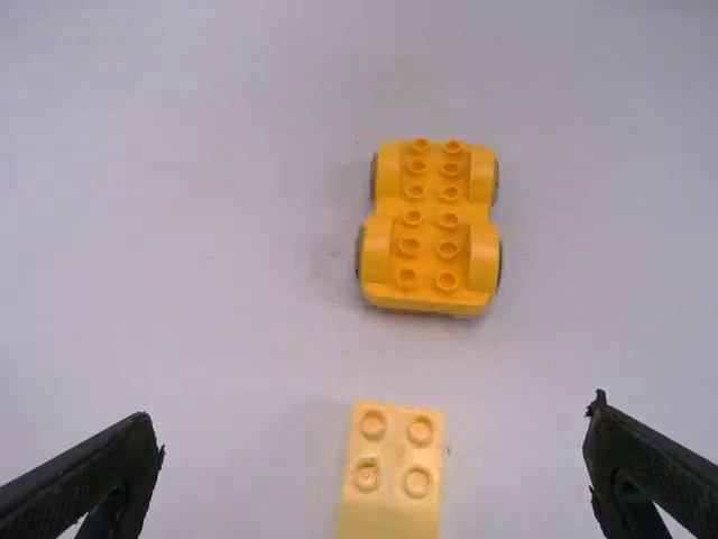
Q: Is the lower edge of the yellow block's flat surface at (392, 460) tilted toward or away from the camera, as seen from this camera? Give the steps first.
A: Normal (right, down, forward): x=-0.03, y=-0.54, z=-0.84
Result: Toward.
